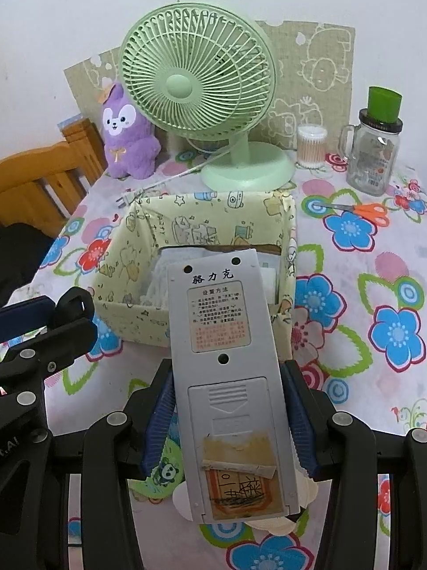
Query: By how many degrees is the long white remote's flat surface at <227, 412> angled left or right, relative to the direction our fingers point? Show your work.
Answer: Normal (right, down, forward): [-0.12, -0.47, -0.88]
Fingers: [0.05, -0.21, 0.98]
Result: Left by 5°.
